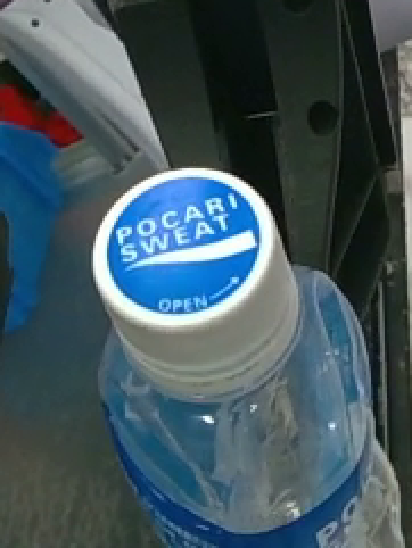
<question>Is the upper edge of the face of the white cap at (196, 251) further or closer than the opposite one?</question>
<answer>Further.</answer>
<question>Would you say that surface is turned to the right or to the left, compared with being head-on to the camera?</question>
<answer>Left.</answer>
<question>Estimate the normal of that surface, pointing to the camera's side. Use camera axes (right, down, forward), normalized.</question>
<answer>(-0.15, -0.39, -0.91)</answer>
